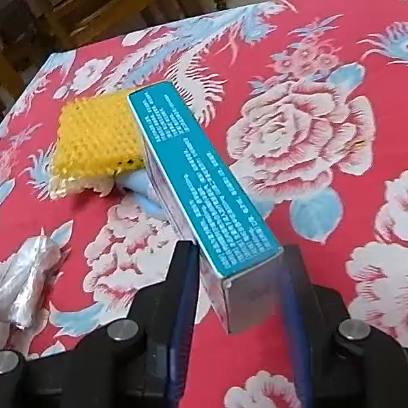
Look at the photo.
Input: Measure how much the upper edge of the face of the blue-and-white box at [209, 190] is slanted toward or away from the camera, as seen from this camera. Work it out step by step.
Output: Normal (right, down, forward): (-0.11, -0.56, -0.82)
Result: 36° away from the camera
